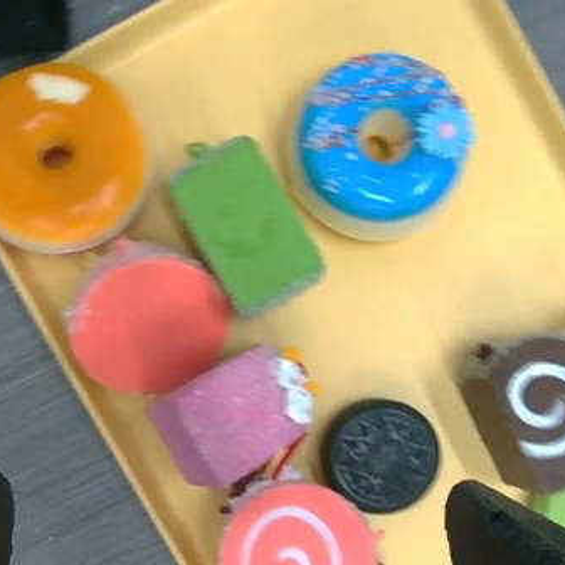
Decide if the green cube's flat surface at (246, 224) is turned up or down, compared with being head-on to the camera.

up

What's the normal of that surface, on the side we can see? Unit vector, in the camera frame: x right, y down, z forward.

x=0.11, y=-0.14, z=-0.98

